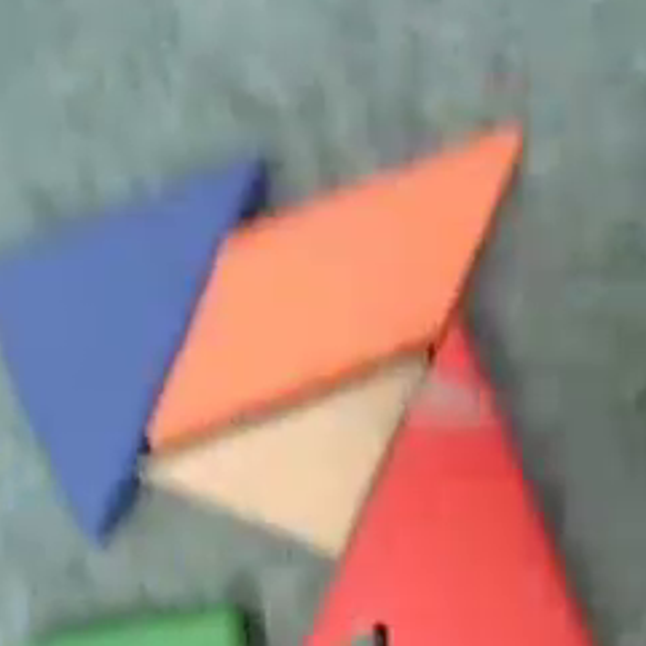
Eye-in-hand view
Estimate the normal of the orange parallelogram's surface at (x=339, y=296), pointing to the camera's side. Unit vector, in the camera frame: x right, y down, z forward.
(-0.11, -0.12, -0.99)
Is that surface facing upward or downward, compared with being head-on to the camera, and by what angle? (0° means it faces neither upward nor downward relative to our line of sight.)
upward by 8°
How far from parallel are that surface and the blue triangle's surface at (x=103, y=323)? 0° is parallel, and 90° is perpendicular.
1°
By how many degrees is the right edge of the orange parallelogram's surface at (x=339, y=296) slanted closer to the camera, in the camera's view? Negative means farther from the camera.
6
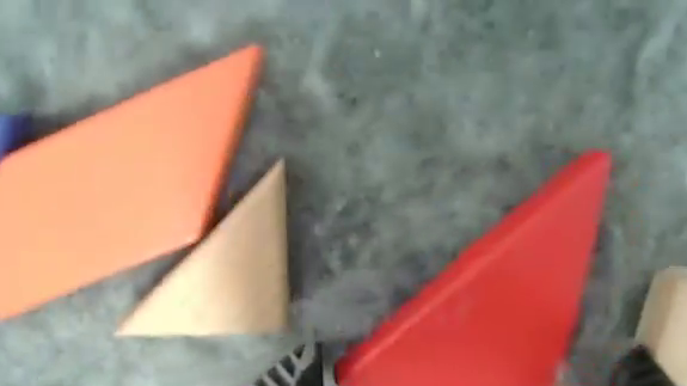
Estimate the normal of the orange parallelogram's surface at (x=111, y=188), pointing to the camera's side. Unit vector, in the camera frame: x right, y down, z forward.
(-0.01, 0.25, -0.97)
